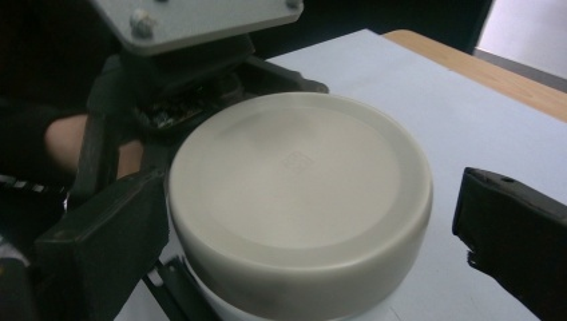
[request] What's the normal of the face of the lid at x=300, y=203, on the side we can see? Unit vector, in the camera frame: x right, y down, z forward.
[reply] x=0.00, y=-0.66, z=-0.75
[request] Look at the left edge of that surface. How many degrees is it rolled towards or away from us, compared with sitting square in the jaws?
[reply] away by 1°
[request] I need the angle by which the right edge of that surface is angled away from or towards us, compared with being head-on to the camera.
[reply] away by 3°
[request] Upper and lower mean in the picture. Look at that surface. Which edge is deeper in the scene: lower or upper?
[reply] upper
